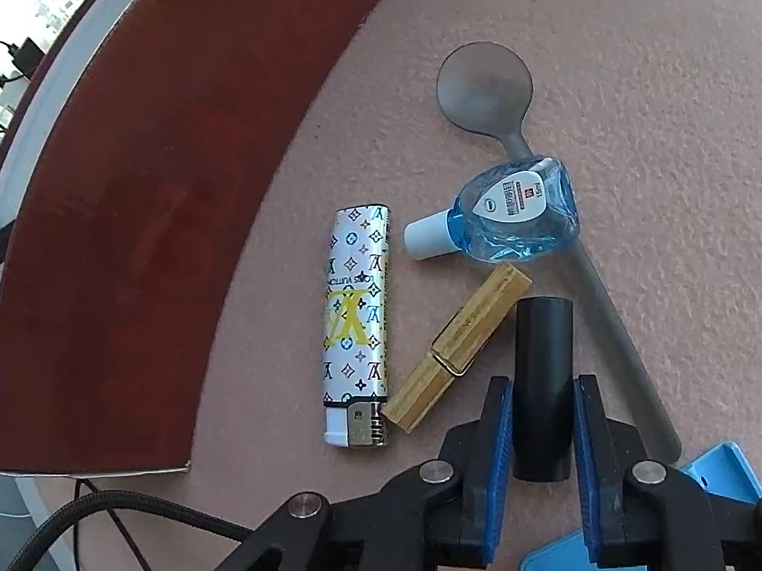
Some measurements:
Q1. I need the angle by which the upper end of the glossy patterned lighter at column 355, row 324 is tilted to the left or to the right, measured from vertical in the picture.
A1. to the right by 2 degrees

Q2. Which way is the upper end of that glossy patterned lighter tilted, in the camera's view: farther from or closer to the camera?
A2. farther from the camera

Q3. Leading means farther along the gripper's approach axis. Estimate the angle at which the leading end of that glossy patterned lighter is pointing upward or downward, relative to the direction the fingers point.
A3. upward by 60 degrees

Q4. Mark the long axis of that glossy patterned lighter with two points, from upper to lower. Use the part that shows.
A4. column 364, row 202 and column 356, row 447

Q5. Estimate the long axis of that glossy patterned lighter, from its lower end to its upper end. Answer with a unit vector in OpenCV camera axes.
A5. x=0.05, y=-0.97, z=0.24

